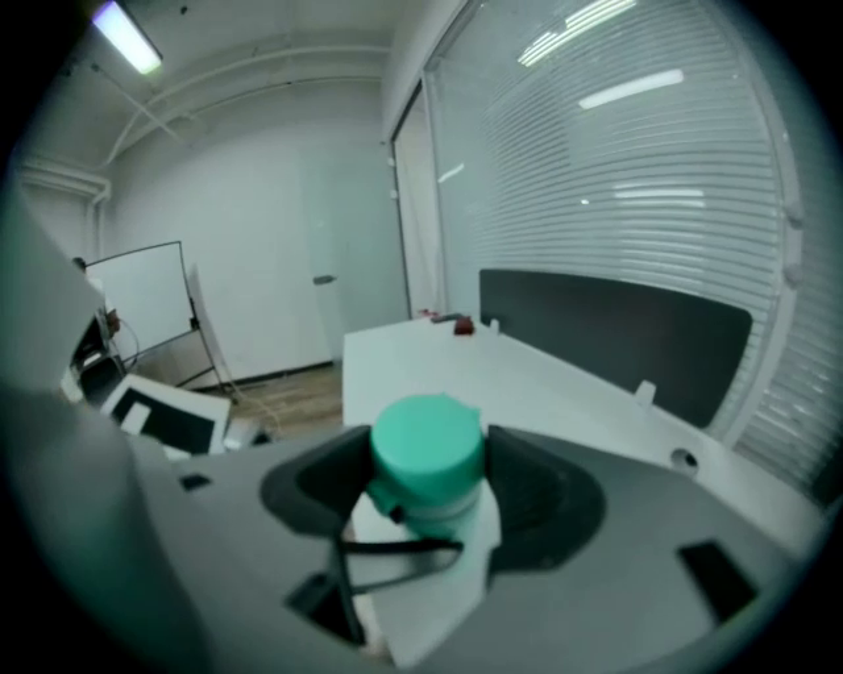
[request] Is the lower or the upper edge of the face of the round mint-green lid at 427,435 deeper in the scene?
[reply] The upper edge.
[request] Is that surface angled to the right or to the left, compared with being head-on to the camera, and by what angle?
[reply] 1° to the right.
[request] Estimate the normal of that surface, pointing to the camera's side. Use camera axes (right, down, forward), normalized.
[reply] [0.00, -0.84, -0.55]
